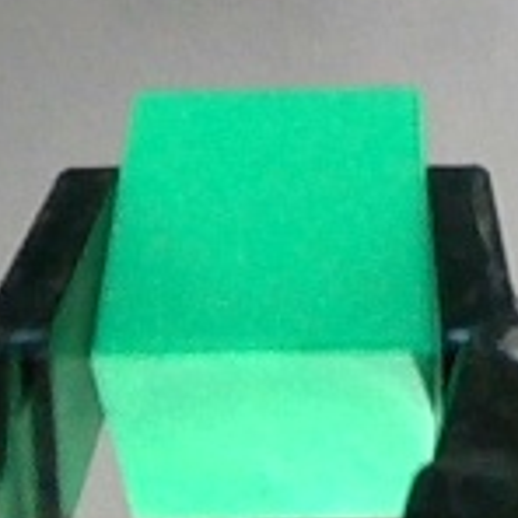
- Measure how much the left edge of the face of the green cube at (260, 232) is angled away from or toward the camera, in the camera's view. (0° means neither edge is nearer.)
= Away from the camera by 4 degrees.
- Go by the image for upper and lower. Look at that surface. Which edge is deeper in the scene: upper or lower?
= The upper edge.
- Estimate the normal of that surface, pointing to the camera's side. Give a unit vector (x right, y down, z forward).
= x=-0.06, y=-0.62, z=-0.78
